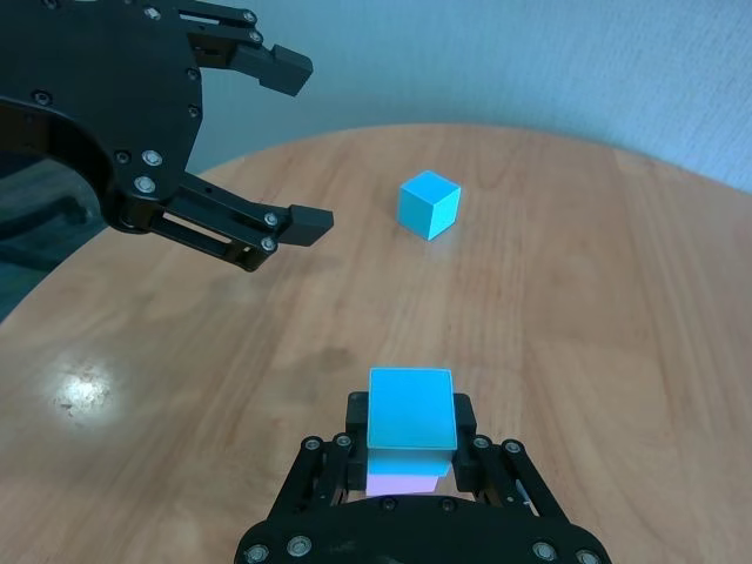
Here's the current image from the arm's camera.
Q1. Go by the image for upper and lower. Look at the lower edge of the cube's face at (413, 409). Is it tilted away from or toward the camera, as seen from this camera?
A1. Toward.

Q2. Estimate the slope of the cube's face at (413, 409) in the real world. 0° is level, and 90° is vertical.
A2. 4 degrees.

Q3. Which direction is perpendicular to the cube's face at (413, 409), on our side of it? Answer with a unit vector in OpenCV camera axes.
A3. x=0.00, y=-0.65, z=-0.76

